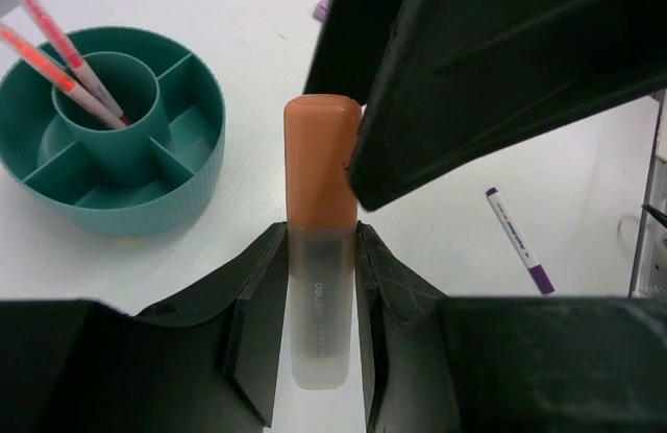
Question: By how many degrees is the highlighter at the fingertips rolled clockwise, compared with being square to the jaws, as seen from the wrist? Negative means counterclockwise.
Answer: 1

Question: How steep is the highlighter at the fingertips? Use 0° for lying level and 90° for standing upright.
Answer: 43°

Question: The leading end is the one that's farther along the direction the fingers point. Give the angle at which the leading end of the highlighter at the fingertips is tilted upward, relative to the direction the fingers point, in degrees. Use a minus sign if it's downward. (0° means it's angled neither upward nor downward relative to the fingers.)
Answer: 61

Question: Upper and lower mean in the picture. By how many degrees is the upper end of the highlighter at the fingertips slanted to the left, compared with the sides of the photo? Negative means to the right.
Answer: 0

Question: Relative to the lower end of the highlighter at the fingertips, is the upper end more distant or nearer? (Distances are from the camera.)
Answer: nearer

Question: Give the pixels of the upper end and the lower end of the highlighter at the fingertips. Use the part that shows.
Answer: (321, 95) and (323, 388)

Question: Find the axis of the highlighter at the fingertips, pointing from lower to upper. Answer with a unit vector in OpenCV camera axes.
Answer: (0.01, -0.90, -0.43)

